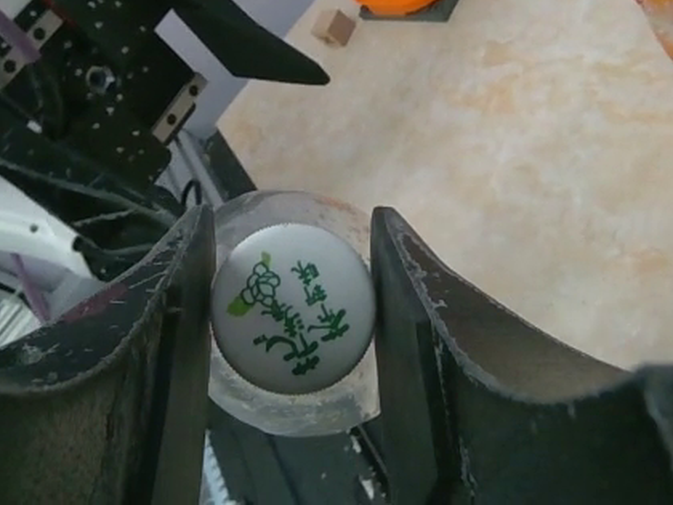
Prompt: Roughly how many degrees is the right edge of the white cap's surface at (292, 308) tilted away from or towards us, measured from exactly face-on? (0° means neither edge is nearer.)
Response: 0°

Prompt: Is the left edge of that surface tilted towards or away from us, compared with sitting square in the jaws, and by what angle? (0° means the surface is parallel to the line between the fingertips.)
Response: 1° towards

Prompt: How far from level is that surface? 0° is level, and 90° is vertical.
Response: 54°

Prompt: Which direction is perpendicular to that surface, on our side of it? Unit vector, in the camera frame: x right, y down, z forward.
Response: x=0.05, y=0.04, z=-1.00

